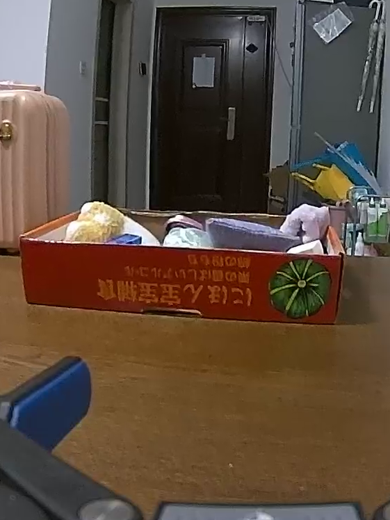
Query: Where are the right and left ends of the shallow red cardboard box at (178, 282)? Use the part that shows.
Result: (341, 292) and (17, 270)
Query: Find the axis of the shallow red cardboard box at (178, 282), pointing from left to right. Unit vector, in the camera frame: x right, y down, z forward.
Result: (0.99, 0.06, -0.15)
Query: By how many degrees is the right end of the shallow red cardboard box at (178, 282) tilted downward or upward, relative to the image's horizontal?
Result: 4 degrees downward
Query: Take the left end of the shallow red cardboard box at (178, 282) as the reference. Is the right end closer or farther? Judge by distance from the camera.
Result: closer
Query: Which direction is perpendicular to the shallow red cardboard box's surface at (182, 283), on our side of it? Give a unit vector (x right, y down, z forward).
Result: (-0.16, 0.29, -0.94)
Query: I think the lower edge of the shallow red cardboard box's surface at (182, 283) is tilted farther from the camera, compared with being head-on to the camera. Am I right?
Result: yes
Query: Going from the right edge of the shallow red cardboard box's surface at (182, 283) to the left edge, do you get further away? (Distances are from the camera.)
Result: yes
